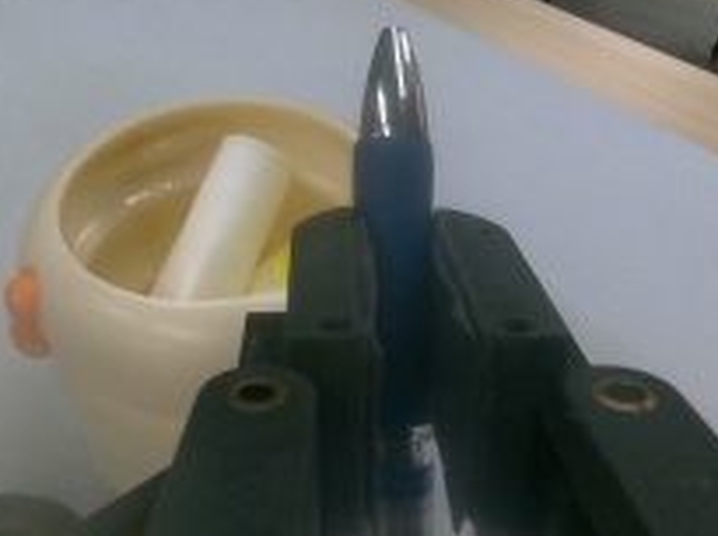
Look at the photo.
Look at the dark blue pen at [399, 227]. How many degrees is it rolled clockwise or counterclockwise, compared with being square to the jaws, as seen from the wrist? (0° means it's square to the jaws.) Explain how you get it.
Ends: upper [387, 29]; lower [412, 425]
Axis, lower to upper (right, down, forward): [-0.06, -1.00, -0.03]
Fingers: [-0.05, -0.36, 0.93]
Result: 4 degrees counterclockwise

